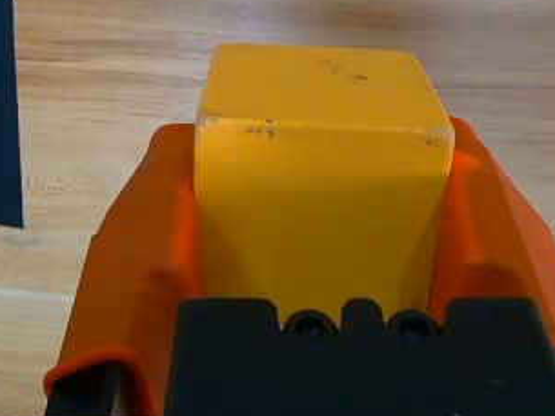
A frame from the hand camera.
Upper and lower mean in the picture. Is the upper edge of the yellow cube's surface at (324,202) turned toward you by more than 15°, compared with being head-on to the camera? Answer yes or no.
Yes.
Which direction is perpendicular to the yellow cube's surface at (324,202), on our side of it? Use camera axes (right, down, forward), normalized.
x=-0.01, y=0.50, z=-0.86
